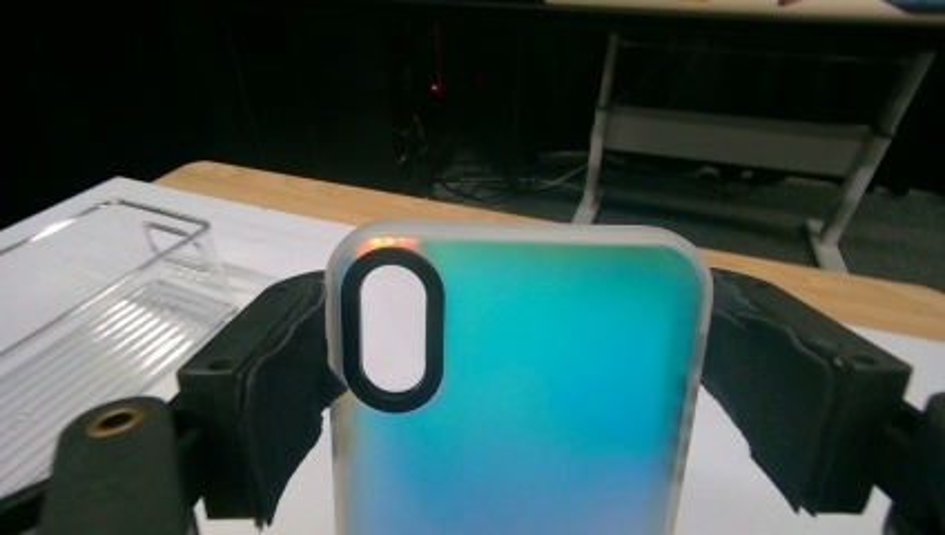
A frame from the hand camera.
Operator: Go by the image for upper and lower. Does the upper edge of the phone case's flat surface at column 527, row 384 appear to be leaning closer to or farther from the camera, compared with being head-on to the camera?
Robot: closer
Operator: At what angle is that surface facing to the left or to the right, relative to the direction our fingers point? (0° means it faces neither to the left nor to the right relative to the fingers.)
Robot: 0 degrees
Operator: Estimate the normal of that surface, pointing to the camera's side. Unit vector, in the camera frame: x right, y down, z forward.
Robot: x=0.01, y=0.23, z=-0.97
